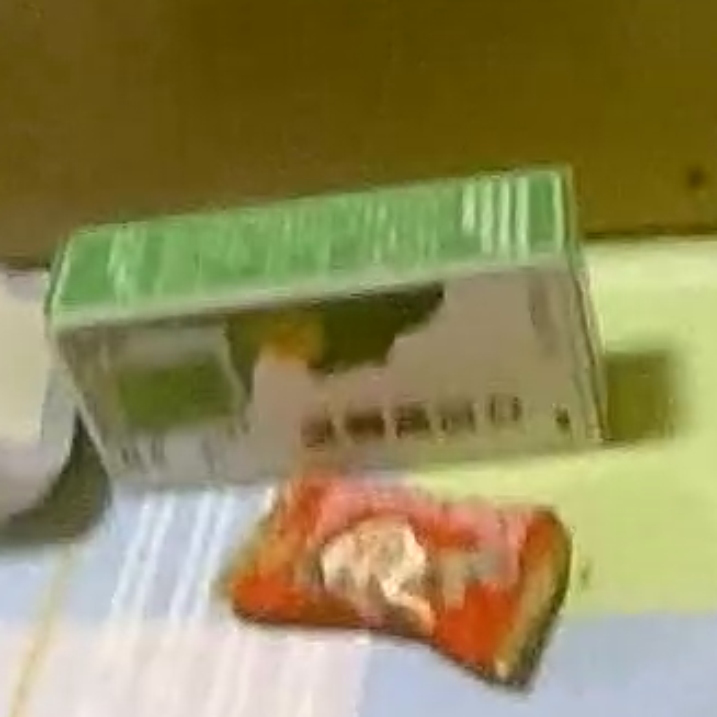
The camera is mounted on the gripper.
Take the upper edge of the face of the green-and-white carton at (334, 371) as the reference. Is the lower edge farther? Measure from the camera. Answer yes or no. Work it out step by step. Normal (right, down, forward): x=-0.08, y=0.66, z=-0.75
Result: Yes.
